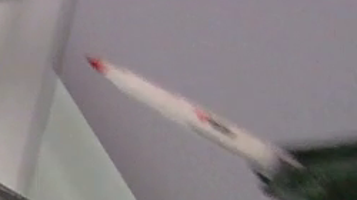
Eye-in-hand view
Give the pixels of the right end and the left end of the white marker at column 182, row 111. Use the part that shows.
column 296, row 171 and column 86, row 60
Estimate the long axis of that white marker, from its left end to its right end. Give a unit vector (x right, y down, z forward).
x=0.83, y=0.52, z=0.21
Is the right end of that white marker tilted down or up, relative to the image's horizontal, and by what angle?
Down by 28 degrees
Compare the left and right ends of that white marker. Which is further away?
Right
